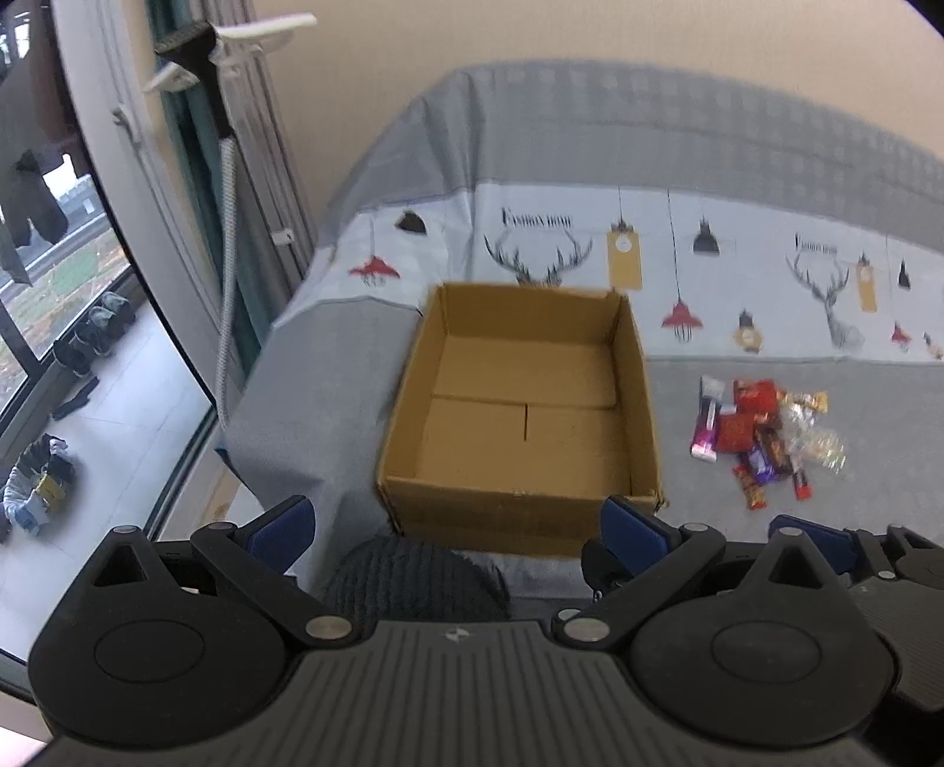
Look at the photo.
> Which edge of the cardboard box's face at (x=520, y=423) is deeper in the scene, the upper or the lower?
Upper
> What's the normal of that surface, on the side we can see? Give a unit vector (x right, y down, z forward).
x=-0.05, y=-0.67, z=-0.74
